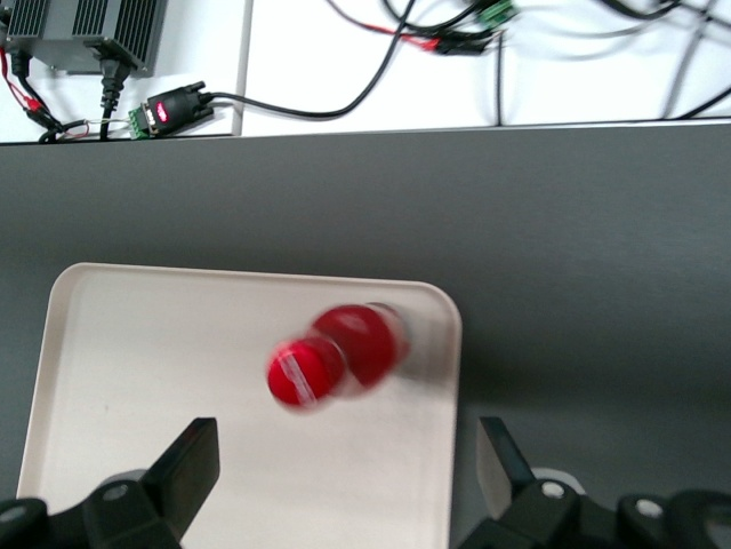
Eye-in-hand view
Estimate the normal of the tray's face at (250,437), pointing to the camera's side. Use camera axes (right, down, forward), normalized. x=-0.21, y=-0.14, z=-0.97
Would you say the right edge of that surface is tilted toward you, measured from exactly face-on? yep
